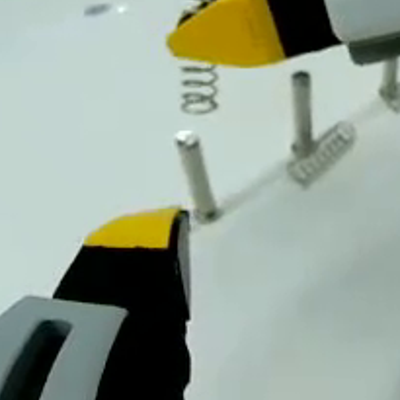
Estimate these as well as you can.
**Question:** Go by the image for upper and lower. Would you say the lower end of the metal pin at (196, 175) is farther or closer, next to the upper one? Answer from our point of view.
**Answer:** farther

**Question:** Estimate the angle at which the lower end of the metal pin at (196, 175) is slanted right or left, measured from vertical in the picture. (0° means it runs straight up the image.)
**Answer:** 16 deg right

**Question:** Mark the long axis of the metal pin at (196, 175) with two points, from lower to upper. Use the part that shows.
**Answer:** (210, 220) and (184, 130)

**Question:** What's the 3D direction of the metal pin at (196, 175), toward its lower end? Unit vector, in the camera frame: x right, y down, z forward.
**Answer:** [0.19, 0.66, 0.73]

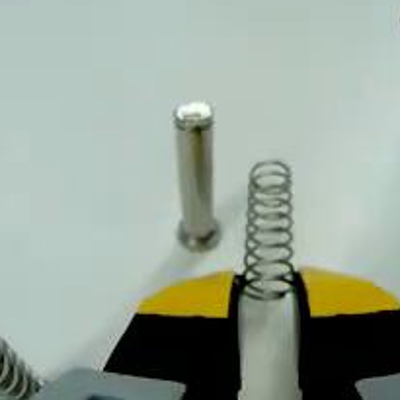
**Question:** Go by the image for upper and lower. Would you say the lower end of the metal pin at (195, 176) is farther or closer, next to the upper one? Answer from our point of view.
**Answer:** farther

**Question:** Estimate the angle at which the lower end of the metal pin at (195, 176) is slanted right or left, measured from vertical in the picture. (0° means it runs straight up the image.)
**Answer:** 2 deg right

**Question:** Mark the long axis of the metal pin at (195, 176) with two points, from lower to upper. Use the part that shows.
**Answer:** (198, 250) and (194, 102)

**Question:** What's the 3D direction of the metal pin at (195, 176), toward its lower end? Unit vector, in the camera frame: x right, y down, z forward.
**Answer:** [0.01, 0.67, 0.74]

